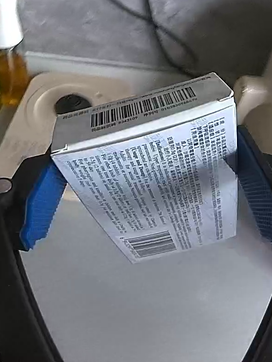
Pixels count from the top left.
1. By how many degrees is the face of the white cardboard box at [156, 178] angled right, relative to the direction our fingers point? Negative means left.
9
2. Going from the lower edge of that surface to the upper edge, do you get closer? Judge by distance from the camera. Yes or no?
yes
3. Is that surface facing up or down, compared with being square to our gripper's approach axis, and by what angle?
down by 7°
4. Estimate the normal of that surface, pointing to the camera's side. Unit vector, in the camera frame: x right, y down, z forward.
x=0.12, y=0.73, z=-0.67
